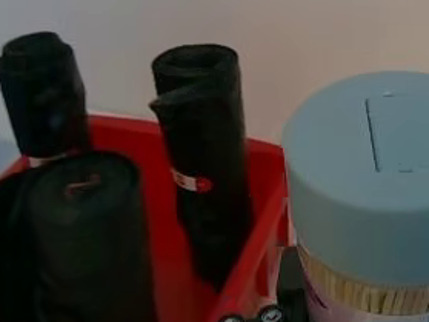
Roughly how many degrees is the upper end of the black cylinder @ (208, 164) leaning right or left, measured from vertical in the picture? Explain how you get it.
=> Ends: upper (191, 45); lower (226, 287)
Result: 8 deg left
